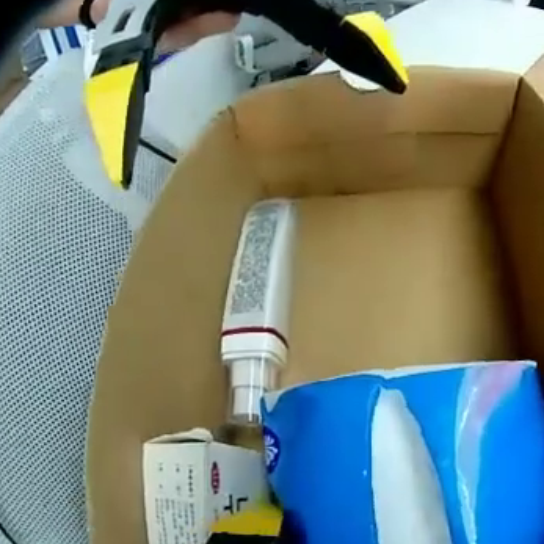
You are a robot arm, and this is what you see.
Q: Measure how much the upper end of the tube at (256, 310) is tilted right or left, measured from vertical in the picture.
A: 6 degrees right.
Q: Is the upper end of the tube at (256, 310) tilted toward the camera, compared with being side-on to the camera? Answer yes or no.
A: No.
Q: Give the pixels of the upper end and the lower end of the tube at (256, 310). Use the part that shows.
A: (274, 197) and (251, 424)
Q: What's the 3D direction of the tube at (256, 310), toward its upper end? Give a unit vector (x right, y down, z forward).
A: [0.09, -0.86, 0.49]
